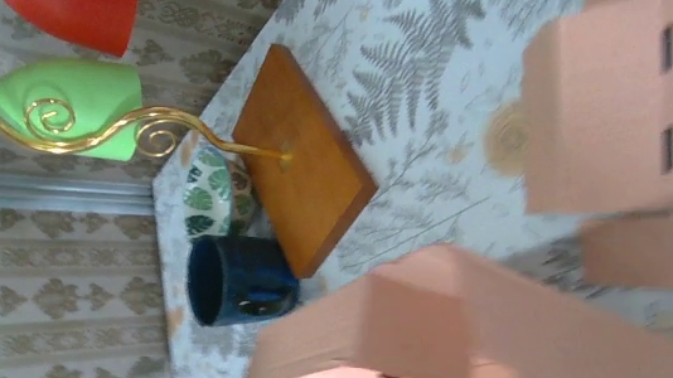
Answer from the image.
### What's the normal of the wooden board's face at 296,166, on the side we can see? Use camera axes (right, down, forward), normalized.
(-0.77, -0.08, -0.63)

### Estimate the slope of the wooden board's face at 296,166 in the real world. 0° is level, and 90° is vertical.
0°.

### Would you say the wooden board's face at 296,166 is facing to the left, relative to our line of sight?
Yes.

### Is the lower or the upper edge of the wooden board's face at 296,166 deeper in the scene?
Upper.

